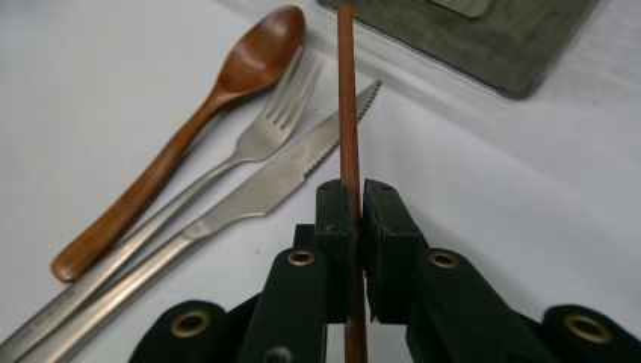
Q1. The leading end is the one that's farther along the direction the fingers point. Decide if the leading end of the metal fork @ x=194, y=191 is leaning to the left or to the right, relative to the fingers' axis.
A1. right

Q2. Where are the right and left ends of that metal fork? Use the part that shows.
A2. x=330, y=72 and x=0, y=360

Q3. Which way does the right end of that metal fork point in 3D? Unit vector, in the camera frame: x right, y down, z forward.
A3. [0.69, -0.68, 0.25]

